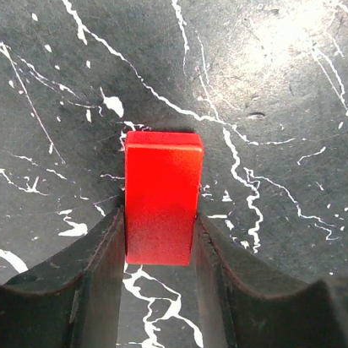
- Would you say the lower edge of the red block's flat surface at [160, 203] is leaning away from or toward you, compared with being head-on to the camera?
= away
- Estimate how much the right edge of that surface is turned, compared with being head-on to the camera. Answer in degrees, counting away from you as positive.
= 1
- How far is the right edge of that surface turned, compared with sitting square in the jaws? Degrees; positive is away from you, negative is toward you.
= 2
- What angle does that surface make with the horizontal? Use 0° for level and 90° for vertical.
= 3°
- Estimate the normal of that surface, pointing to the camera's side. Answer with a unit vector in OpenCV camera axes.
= (0.05, 0.49, -0.87)
